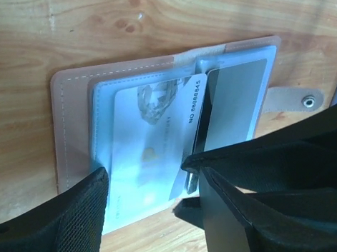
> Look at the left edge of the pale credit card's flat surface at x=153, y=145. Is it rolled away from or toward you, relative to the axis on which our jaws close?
toward
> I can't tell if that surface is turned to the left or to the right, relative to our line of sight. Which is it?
right
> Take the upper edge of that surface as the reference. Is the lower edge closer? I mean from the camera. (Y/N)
N
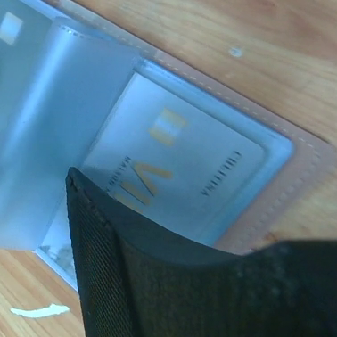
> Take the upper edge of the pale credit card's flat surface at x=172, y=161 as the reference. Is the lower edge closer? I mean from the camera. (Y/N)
N
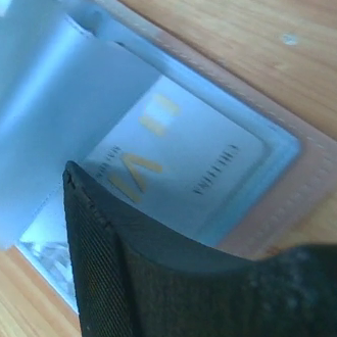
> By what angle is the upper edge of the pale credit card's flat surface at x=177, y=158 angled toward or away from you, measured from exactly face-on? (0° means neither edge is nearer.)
toward by 12°
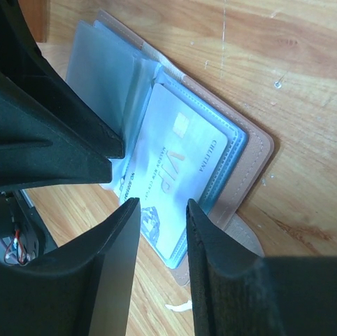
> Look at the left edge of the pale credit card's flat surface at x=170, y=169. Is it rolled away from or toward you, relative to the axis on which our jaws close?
away
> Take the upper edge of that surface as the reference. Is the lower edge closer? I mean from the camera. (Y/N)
N
